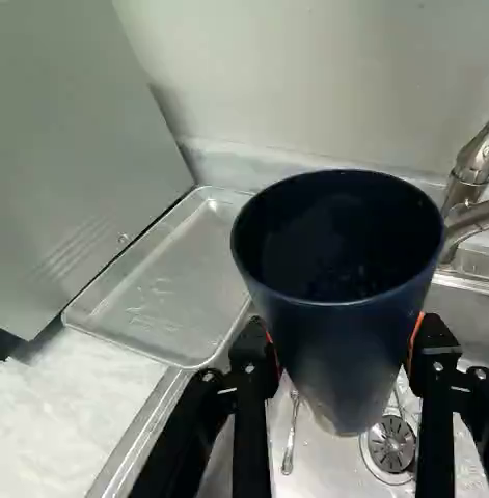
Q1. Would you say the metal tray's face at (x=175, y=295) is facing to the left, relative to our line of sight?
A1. yes

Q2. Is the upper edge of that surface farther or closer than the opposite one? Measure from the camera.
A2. farther

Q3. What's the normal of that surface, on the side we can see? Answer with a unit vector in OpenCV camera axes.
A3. x=-0.24, y=-0.69, z=-0.68

